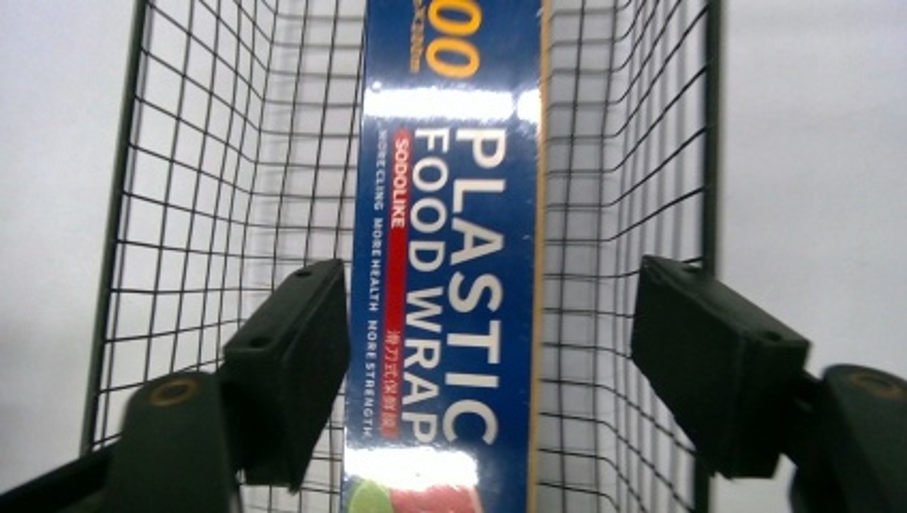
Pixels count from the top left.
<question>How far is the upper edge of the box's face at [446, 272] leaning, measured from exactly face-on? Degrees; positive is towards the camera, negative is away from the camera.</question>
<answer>-2</answer>
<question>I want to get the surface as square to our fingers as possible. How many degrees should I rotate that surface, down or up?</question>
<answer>Turn it down by 22°</answer>
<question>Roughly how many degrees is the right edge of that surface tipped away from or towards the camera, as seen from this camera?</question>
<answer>Towards the camera by 7°</answer>
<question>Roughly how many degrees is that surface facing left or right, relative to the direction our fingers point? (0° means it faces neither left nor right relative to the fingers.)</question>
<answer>Left by 8°</answer>
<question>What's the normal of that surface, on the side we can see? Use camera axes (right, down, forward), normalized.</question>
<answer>(-0.11, -0.08, -0.99)</answer>
